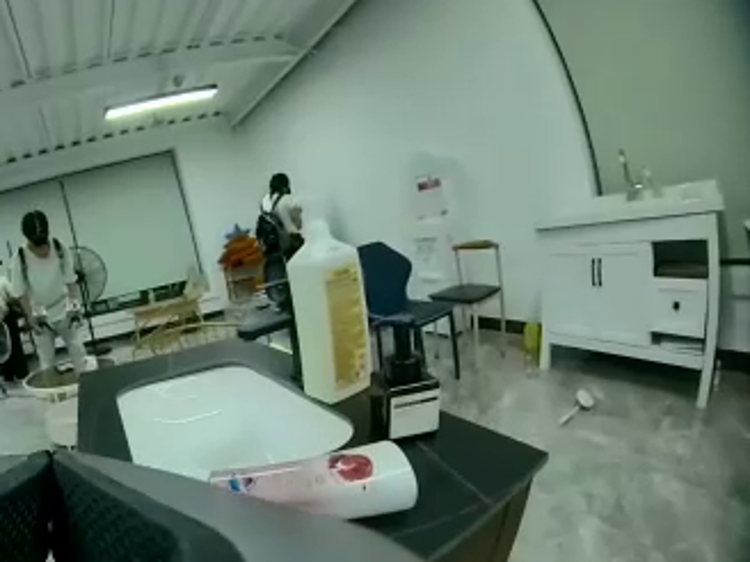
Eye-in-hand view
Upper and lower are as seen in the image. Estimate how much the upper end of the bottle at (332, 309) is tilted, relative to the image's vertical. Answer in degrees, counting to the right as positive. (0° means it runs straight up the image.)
-6

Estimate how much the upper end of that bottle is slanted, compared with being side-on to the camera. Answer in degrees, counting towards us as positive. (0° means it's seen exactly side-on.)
10

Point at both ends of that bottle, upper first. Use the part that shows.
(318, 218) and (337, 403)

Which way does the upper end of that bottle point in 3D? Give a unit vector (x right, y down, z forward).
[-0.12, -0.99, -0.11]

